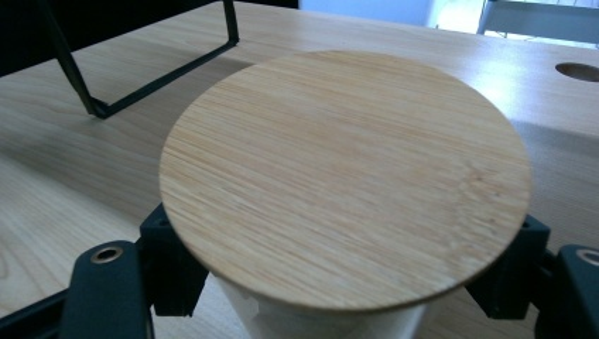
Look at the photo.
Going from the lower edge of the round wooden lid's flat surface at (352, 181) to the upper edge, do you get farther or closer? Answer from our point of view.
Farther
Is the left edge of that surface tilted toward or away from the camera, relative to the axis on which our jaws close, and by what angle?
Away from the camera by 3°
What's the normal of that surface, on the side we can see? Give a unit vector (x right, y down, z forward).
(-0.04, -0.67, -0.74)
